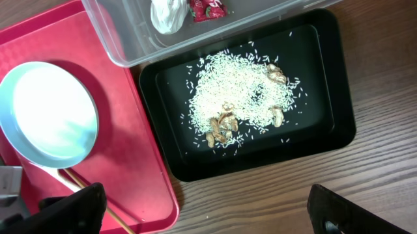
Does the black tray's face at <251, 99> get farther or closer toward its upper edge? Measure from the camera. Closer
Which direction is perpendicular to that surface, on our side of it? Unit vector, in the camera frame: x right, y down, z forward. x=-0.11, y=0.22, z=-0.97
